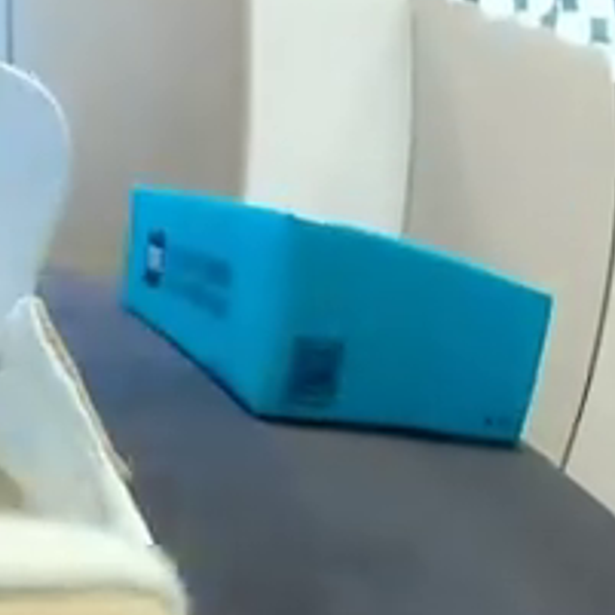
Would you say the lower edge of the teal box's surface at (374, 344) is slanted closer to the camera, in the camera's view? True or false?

False.

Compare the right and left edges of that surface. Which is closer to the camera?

Left.

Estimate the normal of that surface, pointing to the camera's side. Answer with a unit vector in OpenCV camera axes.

x=0.51, y=0.23, z=-0.83

